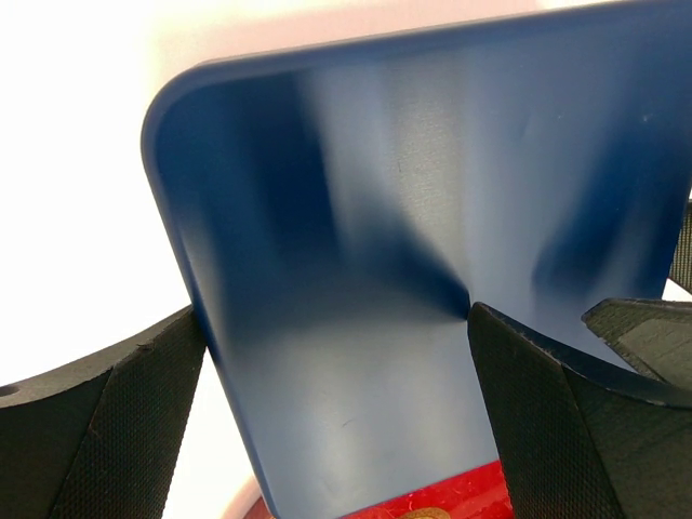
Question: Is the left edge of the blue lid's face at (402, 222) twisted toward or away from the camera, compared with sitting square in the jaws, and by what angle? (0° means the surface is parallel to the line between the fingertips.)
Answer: 15° toward

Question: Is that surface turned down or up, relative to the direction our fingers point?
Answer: up

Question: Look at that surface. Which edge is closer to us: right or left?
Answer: left

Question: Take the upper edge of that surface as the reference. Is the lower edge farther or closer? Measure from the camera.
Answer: farther

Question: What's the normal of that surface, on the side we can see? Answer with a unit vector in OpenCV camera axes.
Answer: [0.27, 0.38, -0.88]

